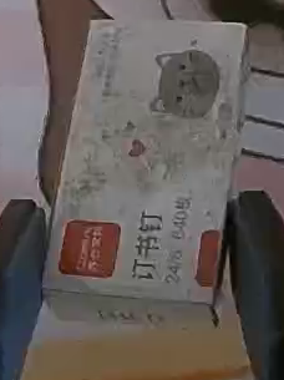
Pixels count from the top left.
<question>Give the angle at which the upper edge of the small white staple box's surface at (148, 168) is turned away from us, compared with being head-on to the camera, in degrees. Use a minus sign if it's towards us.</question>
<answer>28</answer>
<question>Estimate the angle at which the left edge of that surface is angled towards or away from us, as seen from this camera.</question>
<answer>5 degrees away.</answer>
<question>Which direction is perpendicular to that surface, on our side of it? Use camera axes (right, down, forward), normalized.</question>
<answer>[-0.08, -0.45, -0.89]</answer>
